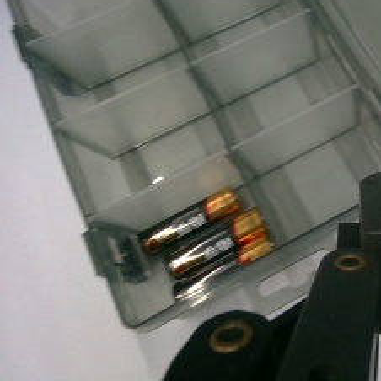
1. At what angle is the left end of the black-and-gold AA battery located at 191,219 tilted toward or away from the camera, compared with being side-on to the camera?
20 degrees away
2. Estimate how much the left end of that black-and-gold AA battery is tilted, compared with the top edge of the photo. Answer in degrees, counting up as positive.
-28
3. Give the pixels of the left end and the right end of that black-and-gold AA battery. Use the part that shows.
142,245 and 235,196
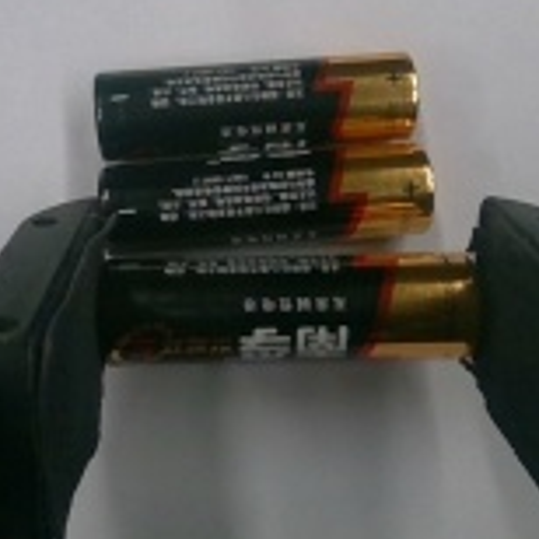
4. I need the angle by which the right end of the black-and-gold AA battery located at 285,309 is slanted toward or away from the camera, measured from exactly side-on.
5 degrees away
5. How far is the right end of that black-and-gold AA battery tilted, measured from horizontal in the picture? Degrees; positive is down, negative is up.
-1
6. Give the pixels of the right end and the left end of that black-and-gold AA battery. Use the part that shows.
477,306 and 99,312
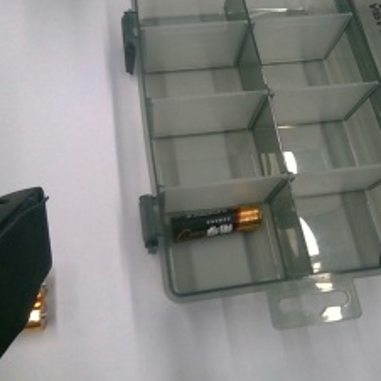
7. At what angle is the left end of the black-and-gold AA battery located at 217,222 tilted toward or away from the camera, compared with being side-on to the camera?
7 degrees toward
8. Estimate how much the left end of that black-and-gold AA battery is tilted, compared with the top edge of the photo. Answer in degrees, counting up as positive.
-8
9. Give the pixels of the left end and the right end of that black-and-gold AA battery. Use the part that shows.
172,229 and 262,216
